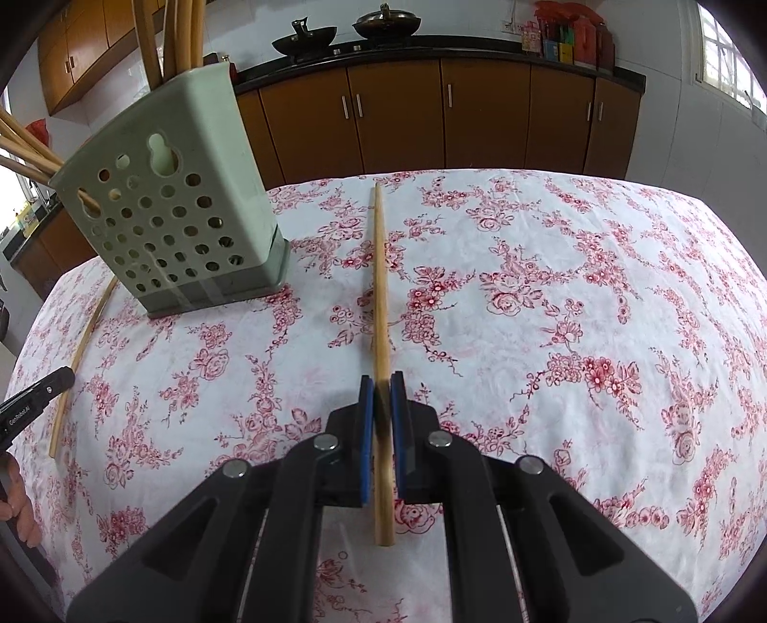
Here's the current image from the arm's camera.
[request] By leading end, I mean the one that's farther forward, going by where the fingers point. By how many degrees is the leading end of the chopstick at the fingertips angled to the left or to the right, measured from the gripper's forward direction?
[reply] 1 degree left
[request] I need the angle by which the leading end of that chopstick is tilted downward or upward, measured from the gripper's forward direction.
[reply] 36 degrees up
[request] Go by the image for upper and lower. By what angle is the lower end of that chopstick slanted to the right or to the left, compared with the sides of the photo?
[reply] 1 degree right
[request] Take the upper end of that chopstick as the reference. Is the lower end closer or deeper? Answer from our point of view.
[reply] closer
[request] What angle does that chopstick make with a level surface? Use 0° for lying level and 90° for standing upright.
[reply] 1 degree
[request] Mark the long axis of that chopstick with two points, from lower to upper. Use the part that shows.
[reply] column 385, row 546 and column 378, row 183
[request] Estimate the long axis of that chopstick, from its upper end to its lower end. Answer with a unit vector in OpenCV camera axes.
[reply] [0.02, 0.77, -0.64]
